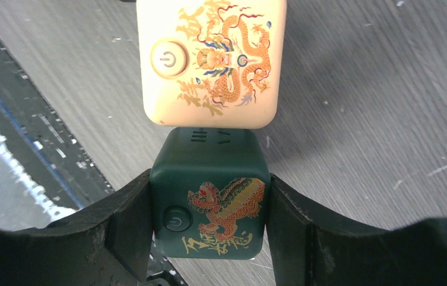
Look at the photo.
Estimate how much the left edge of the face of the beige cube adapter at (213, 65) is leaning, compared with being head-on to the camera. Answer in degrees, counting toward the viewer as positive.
-2
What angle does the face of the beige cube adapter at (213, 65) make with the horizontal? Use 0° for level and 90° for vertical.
18 degrees
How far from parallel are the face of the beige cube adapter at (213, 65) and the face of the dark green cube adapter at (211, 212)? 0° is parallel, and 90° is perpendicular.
1 degree
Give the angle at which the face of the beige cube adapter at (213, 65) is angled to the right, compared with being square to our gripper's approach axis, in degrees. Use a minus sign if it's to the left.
-2
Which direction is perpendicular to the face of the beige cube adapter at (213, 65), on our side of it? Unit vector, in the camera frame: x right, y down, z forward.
x=0.00, y=0.33, z=-0.95
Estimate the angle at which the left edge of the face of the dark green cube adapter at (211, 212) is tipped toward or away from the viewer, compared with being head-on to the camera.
4 degrees away from the viewer
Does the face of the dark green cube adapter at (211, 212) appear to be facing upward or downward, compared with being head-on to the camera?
Downward
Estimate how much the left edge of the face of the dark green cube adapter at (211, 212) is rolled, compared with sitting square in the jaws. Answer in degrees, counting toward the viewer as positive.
-2
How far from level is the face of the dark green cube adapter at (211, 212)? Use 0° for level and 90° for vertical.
17 degrees
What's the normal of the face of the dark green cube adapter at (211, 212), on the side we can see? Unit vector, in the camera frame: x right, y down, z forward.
x=-0.01, y=0.34, z=-0.94
